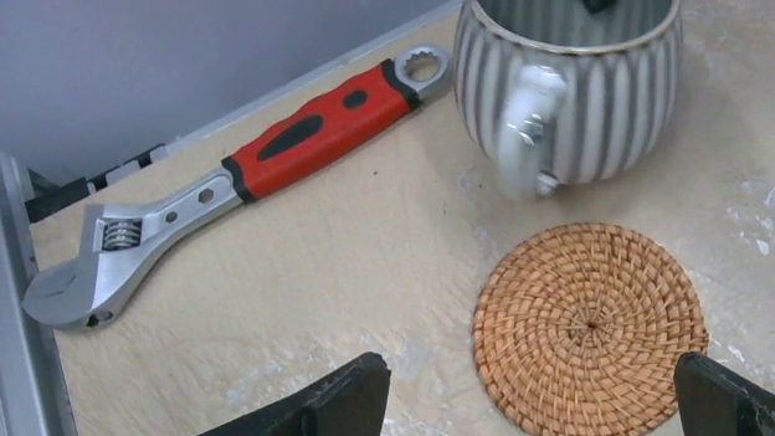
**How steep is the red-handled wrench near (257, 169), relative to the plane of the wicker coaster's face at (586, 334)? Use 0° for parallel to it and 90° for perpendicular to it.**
0 degrees.

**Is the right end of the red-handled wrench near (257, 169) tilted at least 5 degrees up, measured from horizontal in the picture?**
Yes.

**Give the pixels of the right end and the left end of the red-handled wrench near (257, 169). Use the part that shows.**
(449, 59) and (20, 306)

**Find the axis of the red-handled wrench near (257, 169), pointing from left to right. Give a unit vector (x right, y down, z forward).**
(0.85, -0.53, -0.07)

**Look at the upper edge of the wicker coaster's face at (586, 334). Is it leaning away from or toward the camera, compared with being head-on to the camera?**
Away from the camera.

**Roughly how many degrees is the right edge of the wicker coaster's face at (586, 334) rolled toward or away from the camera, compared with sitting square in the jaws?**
Toward the camera by 6 degrees.

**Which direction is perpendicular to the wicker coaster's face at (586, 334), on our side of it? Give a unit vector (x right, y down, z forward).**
(-0.34, -0.45, -0.82)

